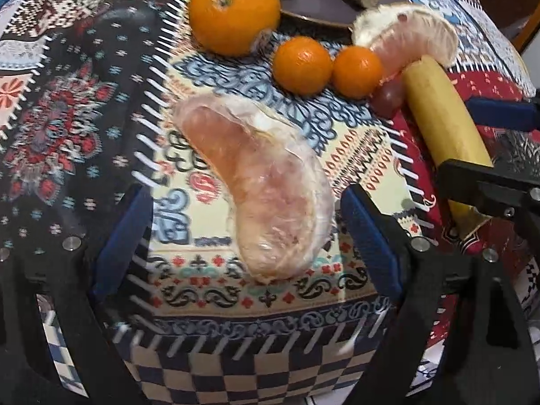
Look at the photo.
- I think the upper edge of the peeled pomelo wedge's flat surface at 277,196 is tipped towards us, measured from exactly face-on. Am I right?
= Nope
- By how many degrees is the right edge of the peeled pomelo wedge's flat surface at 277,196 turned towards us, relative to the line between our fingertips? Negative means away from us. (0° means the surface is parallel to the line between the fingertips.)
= 15
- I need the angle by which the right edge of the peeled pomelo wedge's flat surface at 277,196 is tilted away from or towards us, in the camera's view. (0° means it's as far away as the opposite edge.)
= Towards by 8°
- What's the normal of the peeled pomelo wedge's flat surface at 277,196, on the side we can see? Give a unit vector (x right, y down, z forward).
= x=-0.17, y=-0.15, z=-0.97
